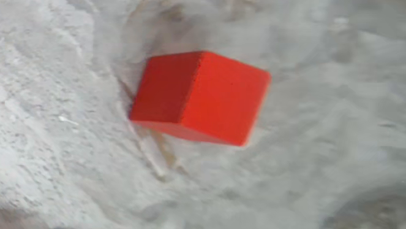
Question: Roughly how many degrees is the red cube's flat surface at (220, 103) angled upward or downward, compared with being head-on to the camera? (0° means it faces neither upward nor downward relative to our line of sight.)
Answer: 2 degrees down

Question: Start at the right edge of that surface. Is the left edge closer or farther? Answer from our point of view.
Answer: Closer

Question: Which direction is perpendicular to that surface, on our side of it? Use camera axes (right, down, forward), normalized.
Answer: [0.65, 0.05, -0.76]

